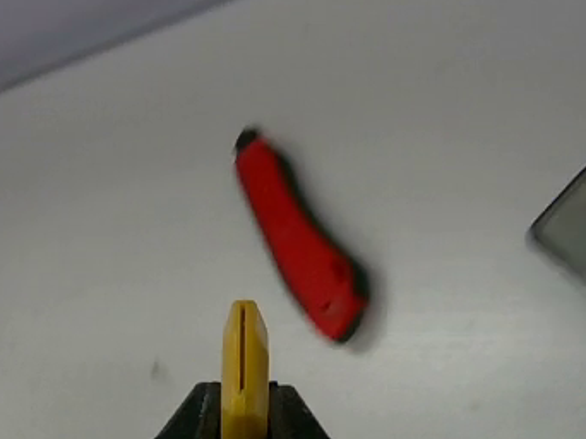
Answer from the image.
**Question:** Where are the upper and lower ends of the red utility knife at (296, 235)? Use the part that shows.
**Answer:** (236, 135) and (355, 335)

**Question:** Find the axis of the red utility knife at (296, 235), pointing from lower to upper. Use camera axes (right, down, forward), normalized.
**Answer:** (-0.41, -0.68, 0.60)

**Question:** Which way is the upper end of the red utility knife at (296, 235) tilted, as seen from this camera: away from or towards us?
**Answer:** away from us

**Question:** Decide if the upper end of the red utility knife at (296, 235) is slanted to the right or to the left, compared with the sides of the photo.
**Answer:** to the left

